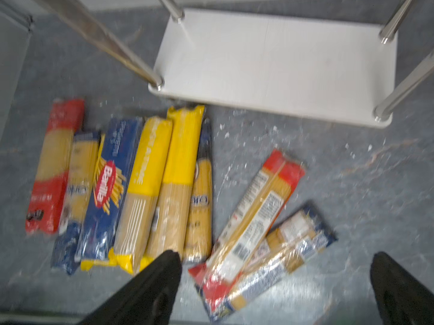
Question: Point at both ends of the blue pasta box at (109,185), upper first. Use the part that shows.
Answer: (127,114) and (87,269)

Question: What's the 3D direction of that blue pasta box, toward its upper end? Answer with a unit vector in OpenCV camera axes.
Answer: (0.13, -0.98, 0.15)

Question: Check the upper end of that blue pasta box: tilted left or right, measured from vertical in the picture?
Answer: Right

